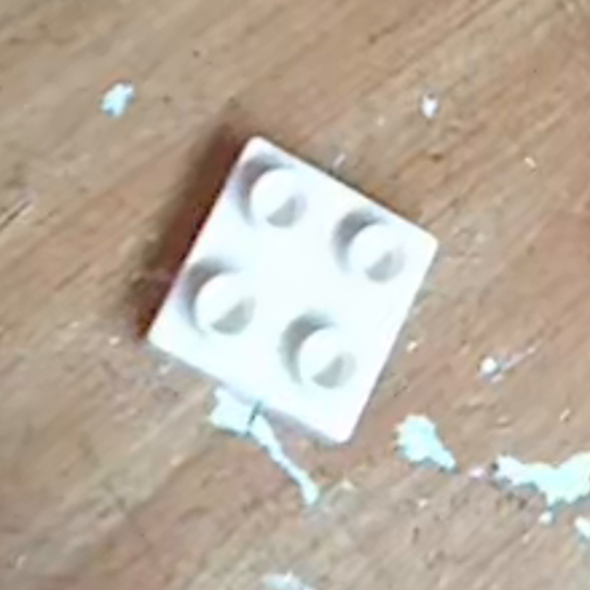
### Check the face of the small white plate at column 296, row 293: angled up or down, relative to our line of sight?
Up.

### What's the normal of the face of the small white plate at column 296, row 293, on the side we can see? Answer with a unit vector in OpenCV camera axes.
x=0.17, y=-0.26, z=-0.95

